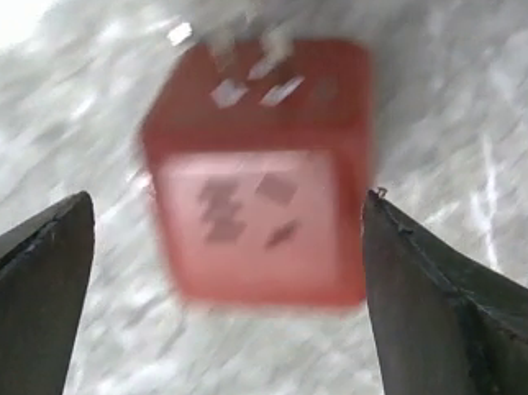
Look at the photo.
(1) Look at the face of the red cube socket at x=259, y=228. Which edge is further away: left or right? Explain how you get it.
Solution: Normal (right, down, forward): (-0.15, 0.59, -0.79)
Result: The left edge.
